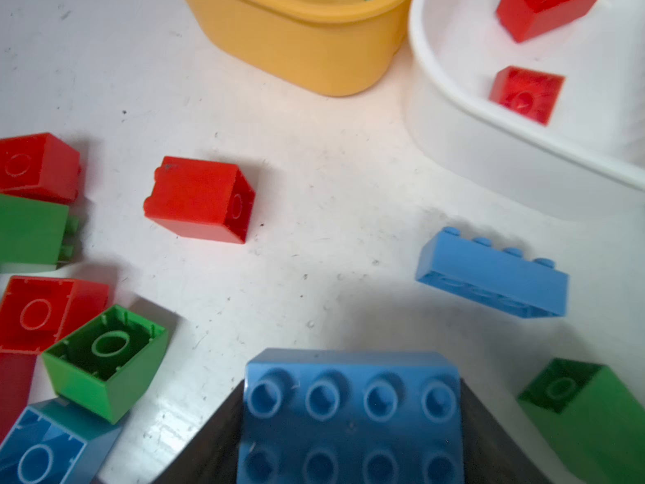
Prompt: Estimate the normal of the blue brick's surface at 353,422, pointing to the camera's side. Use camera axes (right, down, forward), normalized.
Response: x=-0.07, y=-0.16, z=-0.98

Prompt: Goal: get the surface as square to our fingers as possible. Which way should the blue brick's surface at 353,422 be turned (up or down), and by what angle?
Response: Turn it down by 38 degrees

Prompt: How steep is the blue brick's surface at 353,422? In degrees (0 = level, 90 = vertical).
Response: 6 degrees

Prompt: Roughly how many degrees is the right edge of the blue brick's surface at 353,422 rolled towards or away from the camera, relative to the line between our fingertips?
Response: Away by 1 degree

